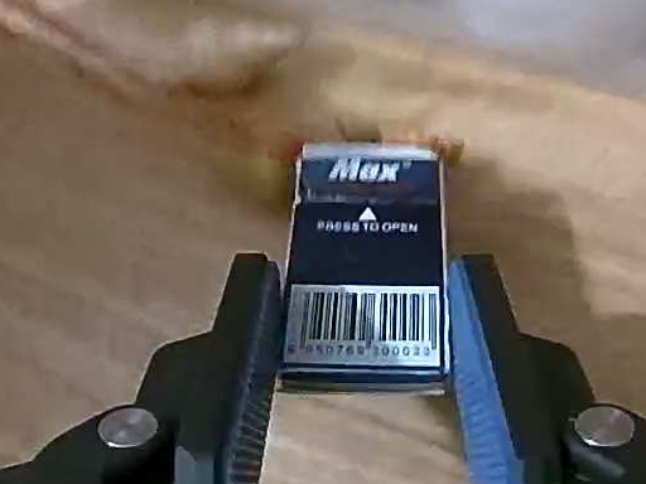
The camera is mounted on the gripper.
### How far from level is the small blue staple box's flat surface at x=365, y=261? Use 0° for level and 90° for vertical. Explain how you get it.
Normal (right, down, forward): (-0.09, -0.58, -0.81)
Up: (-0.07, -0.52, -0.85)
Result: 4 degrees

